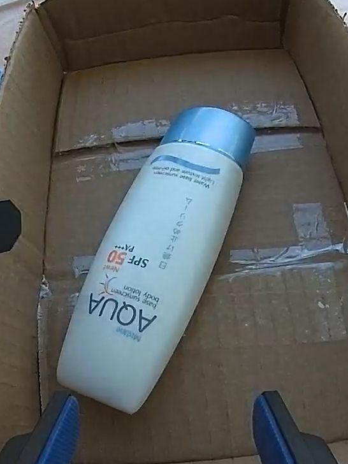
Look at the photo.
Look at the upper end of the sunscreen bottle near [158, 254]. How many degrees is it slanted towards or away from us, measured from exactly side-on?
26 deg away from us
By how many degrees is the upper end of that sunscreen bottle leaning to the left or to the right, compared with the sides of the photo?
23 deg to the right
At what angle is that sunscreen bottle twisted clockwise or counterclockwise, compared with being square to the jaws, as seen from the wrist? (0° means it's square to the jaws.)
24 deg clockwise
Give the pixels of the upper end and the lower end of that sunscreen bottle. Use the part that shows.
[220, 107] and [98, 402]
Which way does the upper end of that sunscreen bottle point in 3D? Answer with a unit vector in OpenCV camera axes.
(0.34, -0.84, 0.43)
